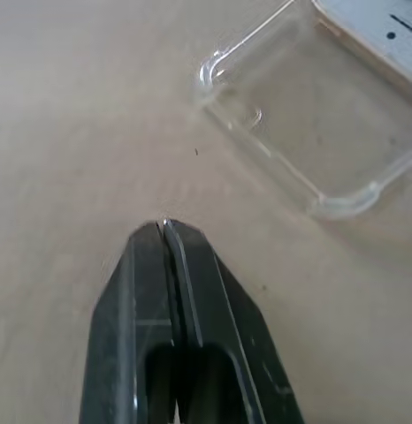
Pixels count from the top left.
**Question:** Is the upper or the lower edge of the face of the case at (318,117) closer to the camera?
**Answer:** Lower

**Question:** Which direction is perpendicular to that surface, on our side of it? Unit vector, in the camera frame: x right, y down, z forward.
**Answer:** x=0.03, y=-0.25, z=-0.97

